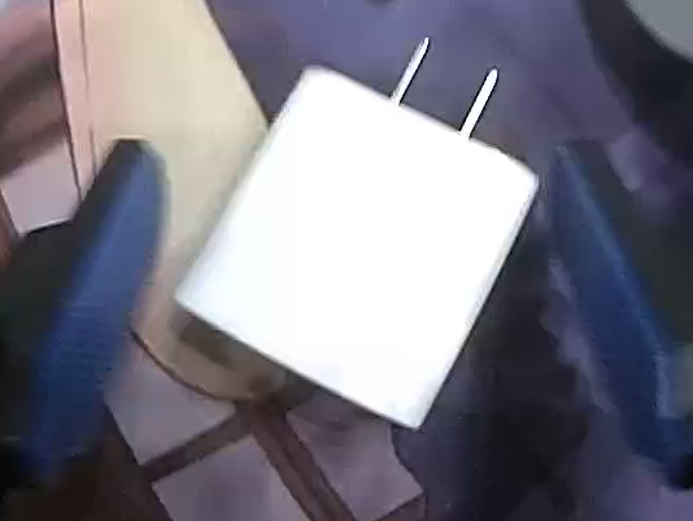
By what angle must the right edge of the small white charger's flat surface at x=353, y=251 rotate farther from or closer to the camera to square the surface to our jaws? turn it 2 deg farther from the camera
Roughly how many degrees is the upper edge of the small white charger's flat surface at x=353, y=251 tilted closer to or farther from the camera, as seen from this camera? 8 deg farther
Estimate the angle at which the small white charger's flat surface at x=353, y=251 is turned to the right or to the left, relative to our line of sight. 1 deg left
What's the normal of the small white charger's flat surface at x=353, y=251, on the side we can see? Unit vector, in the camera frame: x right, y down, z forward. [-0.02, -0.13, -0.99]
